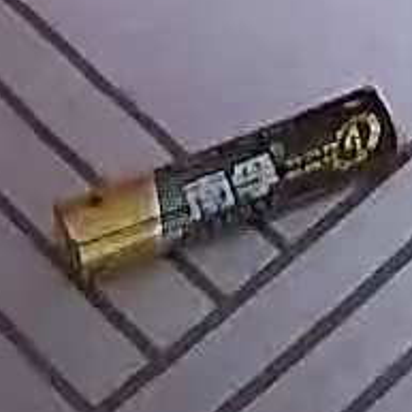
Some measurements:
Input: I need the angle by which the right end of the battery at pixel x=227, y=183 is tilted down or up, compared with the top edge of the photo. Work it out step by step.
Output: Ends: right x=392, y=120; left x=61, y=244
Result: 21° up
